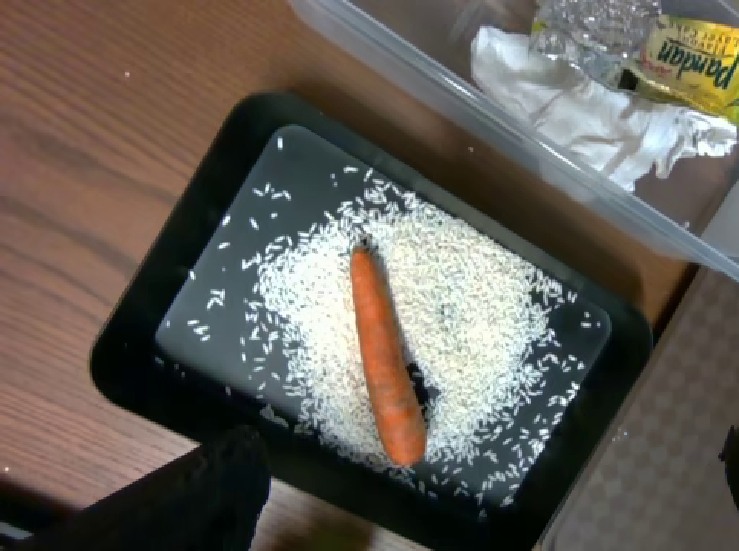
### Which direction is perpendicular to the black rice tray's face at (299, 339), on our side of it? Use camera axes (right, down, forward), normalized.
x=-0.08, y=0.10, z=-0.99

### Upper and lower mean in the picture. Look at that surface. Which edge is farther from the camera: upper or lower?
The lower edge

